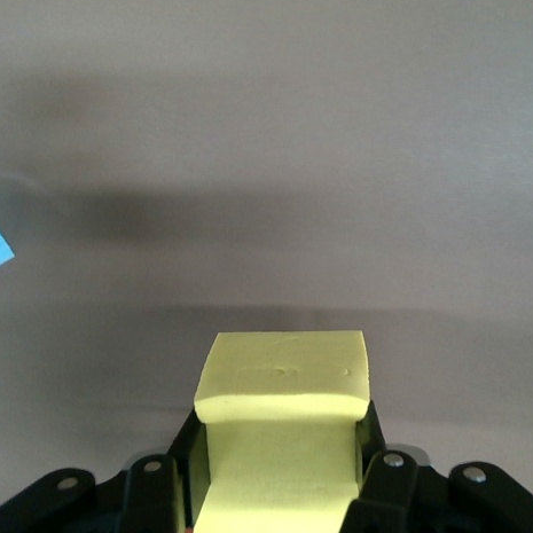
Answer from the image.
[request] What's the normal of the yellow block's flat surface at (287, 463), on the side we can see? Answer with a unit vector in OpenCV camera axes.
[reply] (-0.14, 0.11, -0.98)
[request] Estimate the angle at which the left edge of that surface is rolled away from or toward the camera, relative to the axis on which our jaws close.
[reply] 2° away
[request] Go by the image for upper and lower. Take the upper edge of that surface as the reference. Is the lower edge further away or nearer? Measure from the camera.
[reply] further away
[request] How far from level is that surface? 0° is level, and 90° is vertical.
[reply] 6°
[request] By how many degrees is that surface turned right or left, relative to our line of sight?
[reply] 6° left
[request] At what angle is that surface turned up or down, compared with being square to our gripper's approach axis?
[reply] 1° up
